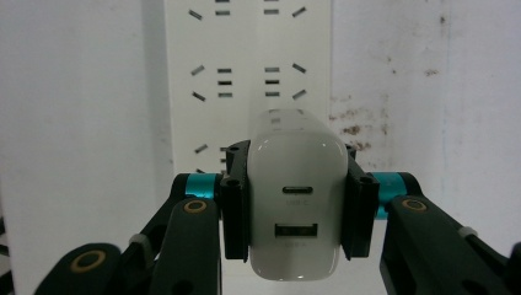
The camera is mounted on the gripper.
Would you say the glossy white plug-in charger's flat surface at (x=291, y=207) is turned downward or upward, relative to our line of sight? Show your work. Normal (right, down, forward): x=0.00, y=0.24, z=-0.97
Result: down
